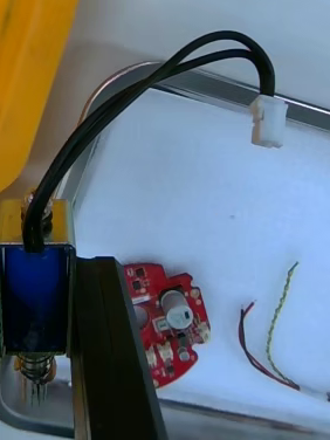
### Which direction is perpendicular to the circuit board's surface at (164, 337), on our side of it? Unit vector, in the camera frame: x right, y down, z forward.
x=0.27, y=0.43, z=-0.86

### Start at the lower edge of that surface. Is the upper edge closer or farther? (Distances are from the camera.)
Closer.

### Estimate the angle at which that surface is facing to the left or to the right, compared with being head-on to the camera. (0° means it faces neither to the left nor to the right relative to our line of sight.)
18° right.

